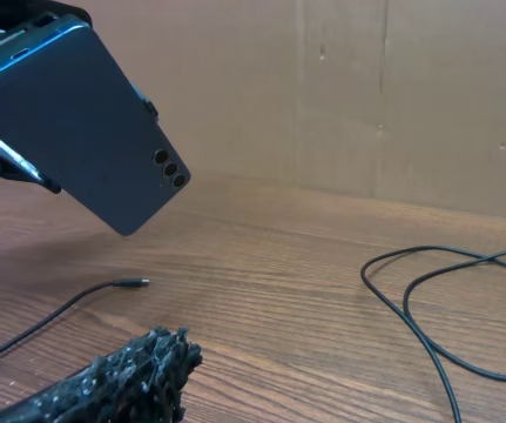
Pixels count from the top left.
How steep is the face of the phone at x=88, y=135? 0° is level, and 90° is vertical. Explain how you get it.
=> Normal (right, down, forward): x=0.70, y=0.48, z=-0.53
Up: x=-0.08, y=-0.90, z=-0.42
Result: 74 deg
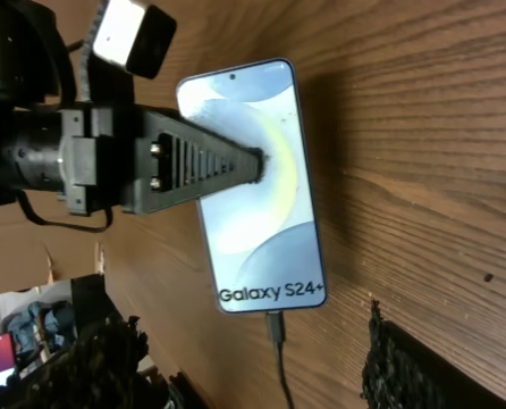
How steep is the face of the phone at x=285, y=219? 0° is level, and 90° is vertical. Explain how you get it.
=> Normal (right, down, forward): x=-0.23, y=0.15, z=-0.96
Up: x=-0.80, y=0.13, z=-0.59
Result: 39 deg
